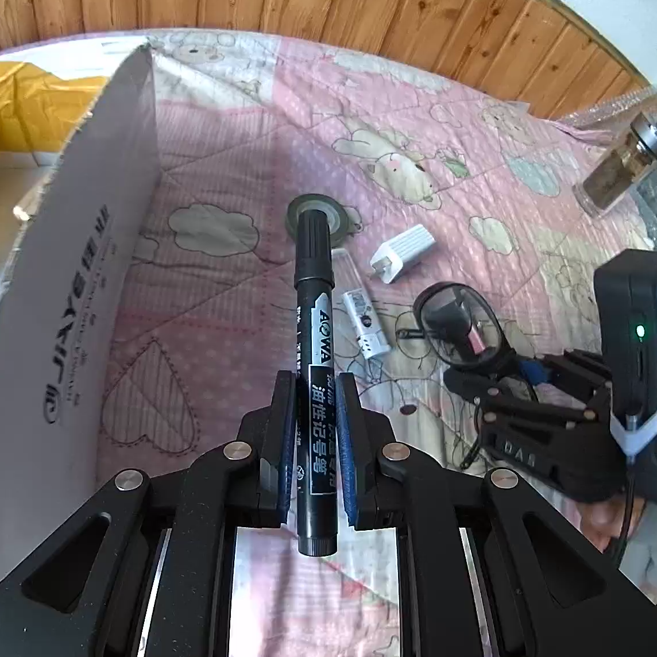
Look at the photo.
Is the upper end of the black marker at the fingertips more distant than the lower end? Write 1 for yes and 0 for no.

1

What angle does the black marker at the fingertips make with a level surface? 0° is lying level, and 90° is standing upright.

1°

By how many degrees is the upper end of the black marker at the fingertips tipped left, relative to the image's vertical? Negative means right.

1

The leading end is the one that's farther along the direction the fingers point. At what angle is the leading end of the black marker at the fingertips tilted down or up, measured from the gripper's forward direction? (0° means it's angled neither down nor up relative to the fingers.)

50° up

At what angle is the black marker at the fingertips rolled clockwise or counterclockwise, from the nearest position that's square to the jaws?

1° counterclockwise

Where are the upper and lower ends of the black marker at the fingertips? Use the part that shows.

x=312, y=209 and x=317, y=556

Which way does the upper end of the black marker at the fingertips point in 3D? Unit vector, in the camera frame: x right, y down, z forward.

[-0.03, -0.95, 0.32]

